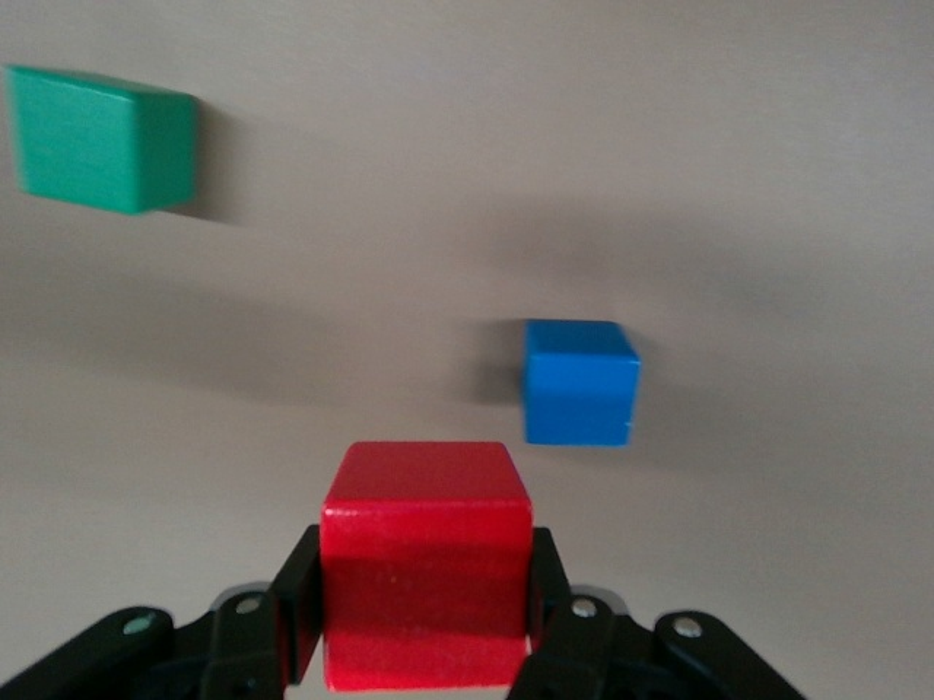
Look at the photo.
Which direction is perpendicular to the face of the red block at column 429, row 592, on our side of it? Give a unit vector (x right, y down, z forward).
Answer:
x=0.03, y=0.11, z=-0.99
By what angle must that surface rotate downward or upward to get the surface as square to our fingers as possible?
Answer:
0°
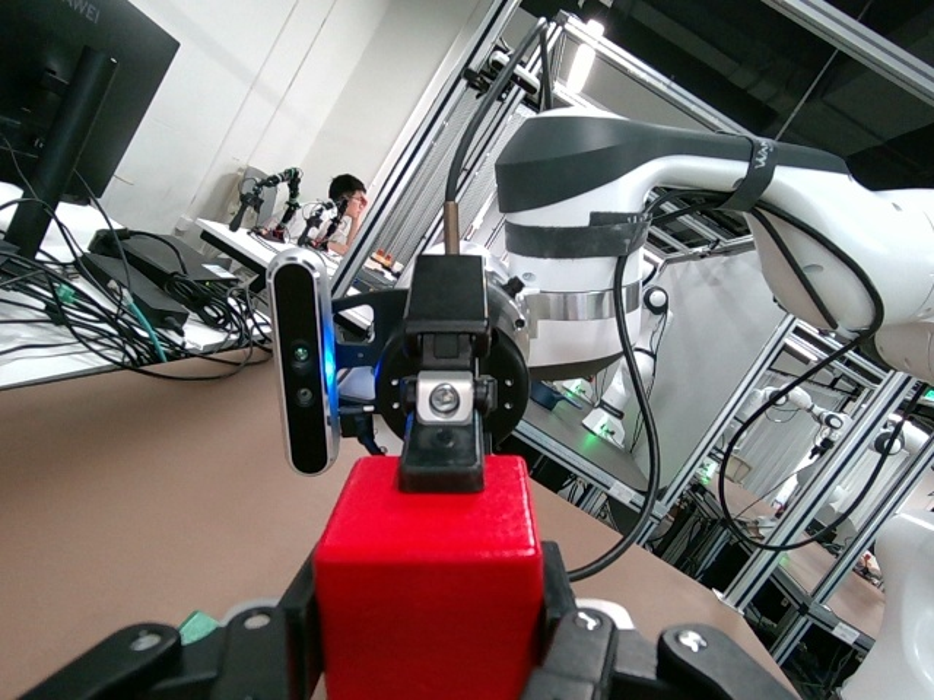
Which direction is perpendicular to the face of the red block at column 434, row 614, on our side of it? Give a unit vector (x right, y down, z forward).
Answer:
x=-0.01, y=0.20, z=-0.98
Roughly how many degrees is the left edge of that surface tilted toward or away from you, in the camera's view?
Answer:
Away by 4°
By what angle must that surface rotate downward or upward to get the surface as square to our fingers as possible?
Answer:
Turn it up by 7°
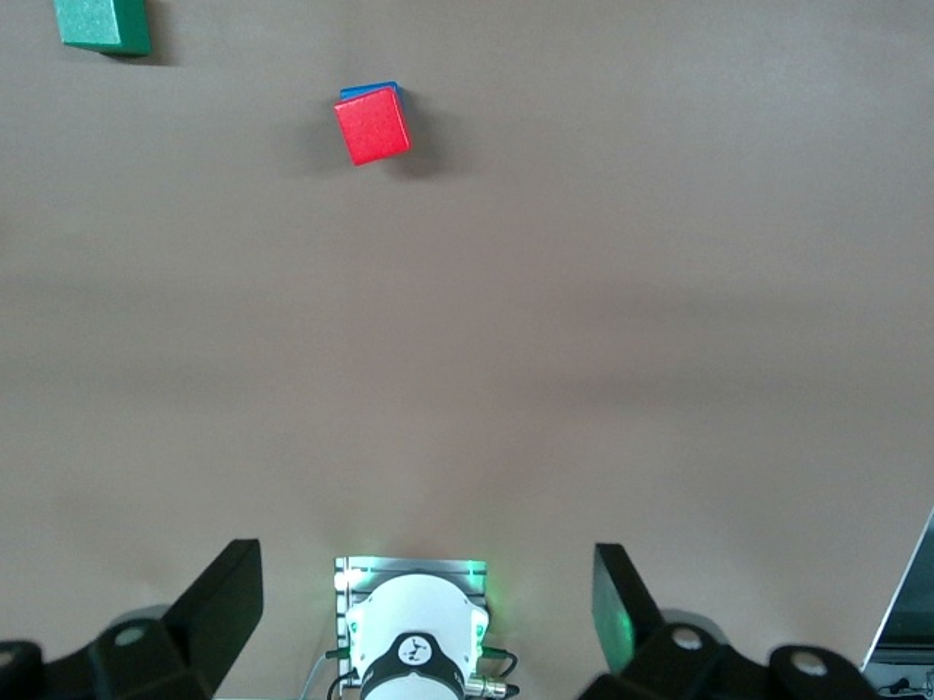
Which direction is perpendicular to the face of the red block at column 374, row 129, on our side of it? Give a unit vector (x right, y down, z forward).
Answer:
x=-0.01, y=0.35, z=-0.94
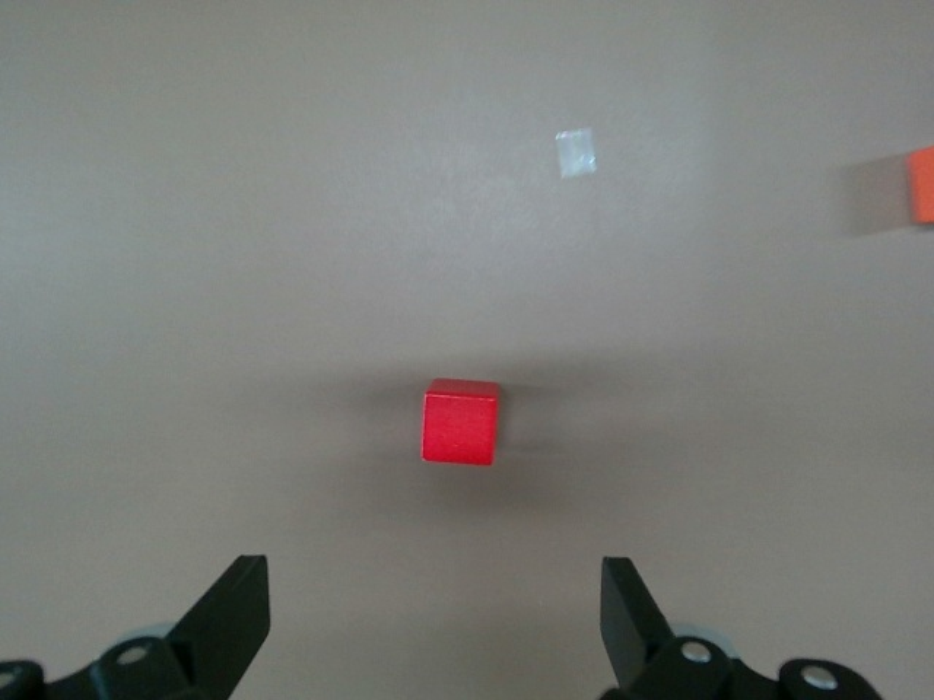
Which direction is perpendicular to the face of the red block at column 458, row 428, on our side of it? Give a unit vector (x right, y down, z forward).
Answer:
x=-0.07, y=0.09, z=-0.99
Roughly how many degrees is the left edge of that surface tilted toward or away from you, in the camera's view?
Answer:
Away by 5°
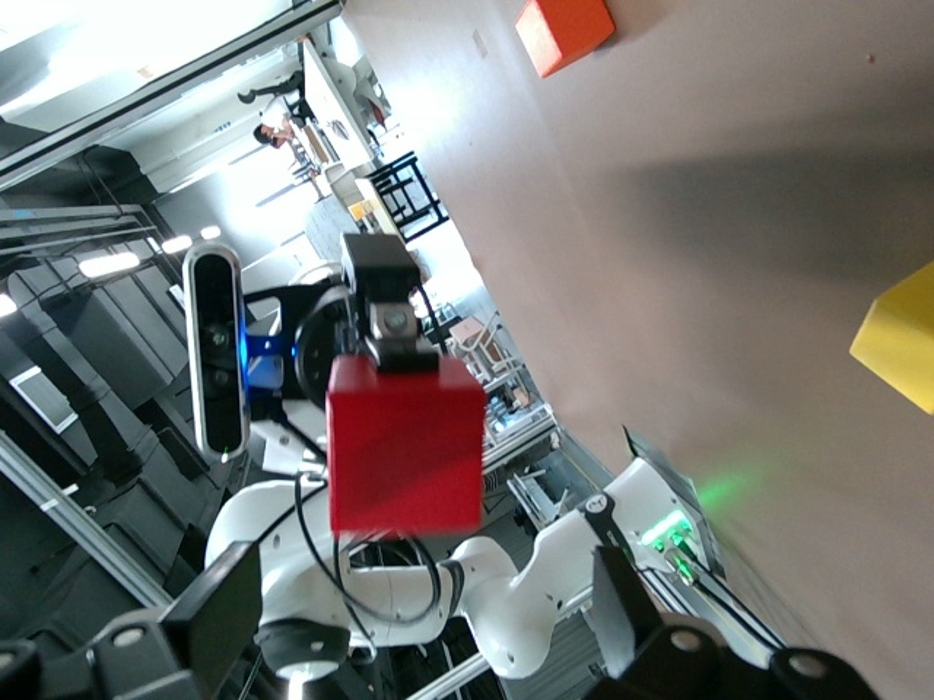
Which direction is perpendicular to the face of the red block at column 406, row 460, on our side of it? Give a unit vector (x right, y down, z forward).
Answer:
x=0.21, y=0.24, z=-0.95
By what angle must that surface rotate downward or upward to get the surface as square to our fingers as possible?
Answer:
Turn it up by 8°
